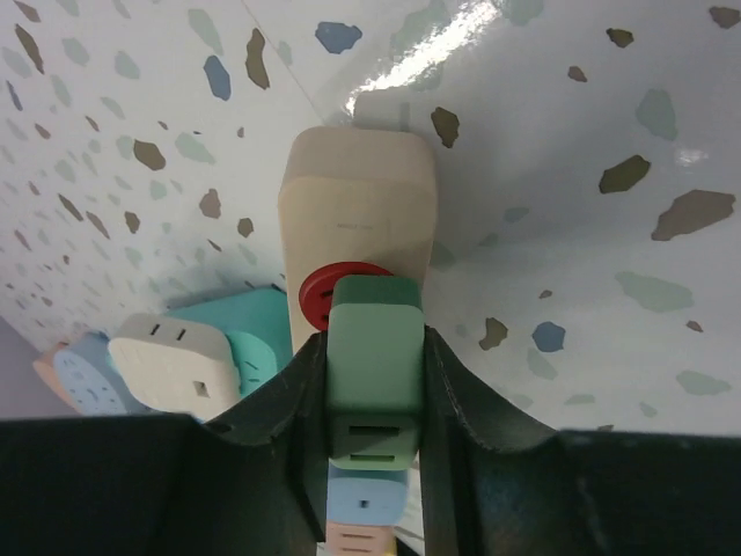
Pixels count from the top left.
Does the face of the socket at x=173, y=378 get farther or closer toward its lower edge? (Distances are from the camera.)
Farther

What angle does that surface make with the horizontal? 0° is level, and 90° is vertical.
21°

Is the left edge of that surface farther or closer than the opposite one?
Farther

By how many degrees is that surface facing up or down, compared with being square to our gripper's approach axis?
Up by 6°

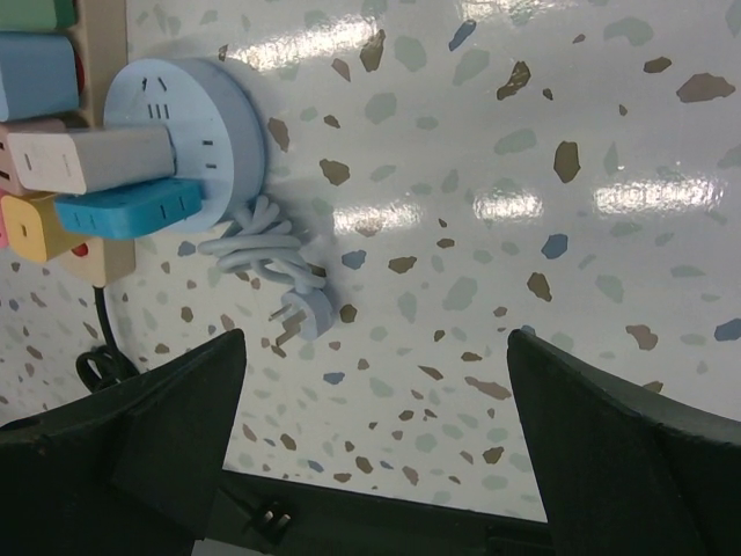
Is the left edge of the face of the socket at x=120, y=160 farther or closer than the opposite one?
Closer

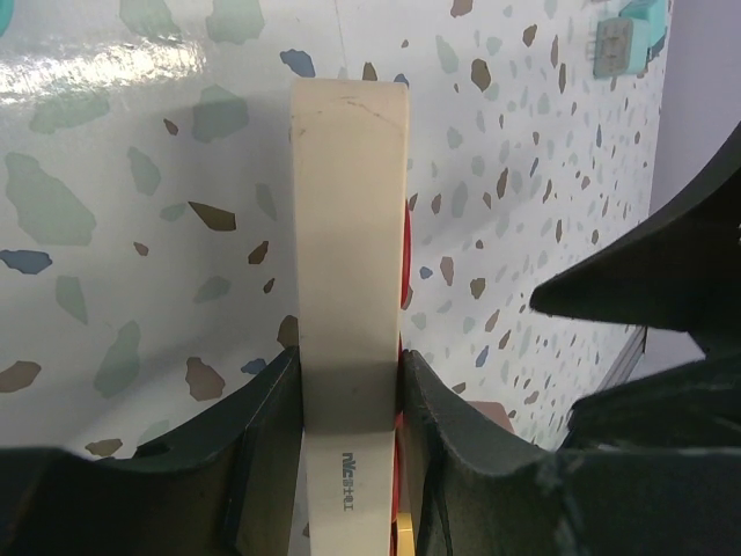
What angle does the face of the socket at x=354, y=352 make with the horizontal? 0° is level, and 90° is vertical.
42°

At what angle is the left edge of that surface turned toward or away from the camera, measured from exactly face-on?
Toward by 3°

